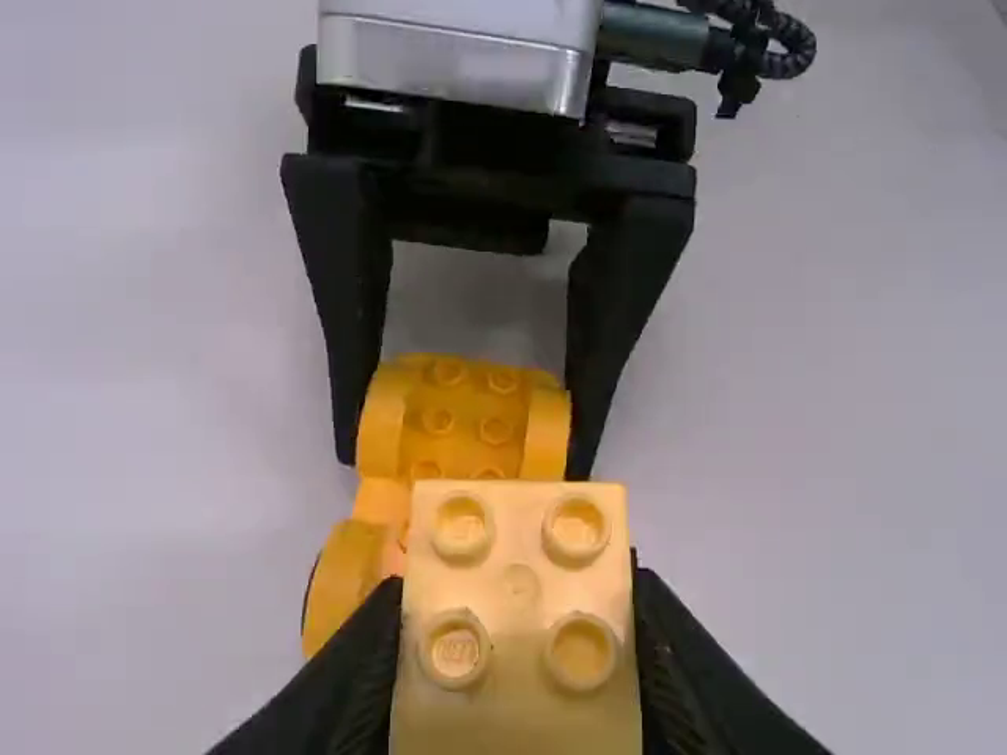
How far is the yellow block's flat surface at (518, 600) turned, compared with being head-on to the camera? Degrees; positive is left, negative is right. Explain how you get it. Normal (right, down, forward): [-0.02, -0.44, -0.90]
Result: 0
